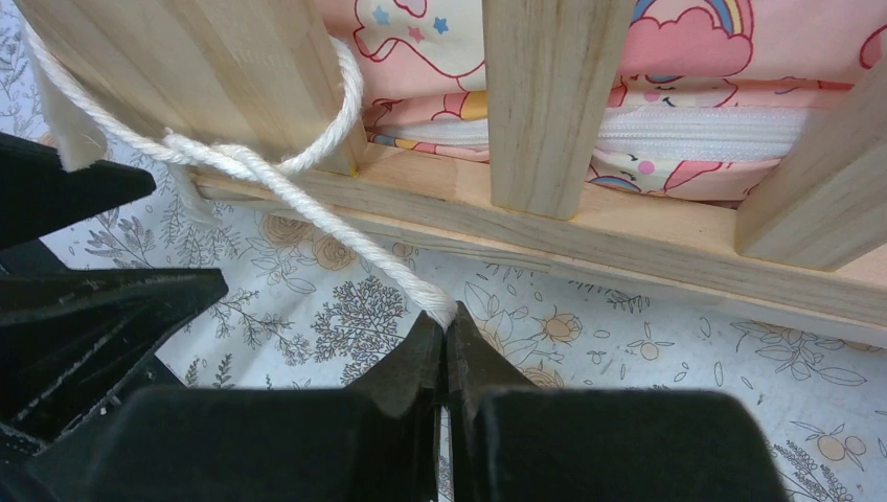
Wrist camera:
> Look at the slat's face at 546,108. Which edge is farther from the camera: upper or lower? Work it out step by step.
Normal (right, down, forward): [-0.30, 0.88, -0.37]
Result: Lower
